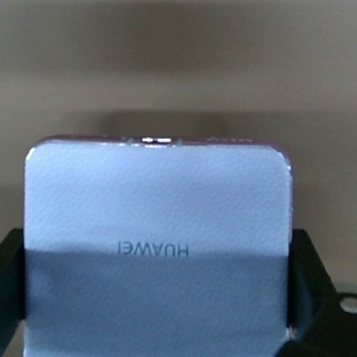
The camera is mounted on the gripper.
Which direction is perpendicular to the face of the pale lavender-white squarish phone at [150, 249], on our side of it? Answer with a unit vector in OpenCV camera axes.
[-0.07, 0.23, -0.97]
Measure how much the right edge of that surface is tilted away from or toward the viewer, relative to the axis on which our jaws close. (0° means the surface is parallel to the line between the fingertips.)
2° toward the viewer.
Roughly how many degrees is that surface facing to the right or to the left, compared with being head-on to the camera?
7° to the left.
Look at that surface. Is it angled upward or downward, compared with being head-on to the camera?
Downward.
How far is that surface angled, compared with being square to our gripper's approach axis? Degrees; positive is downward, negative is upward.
-5
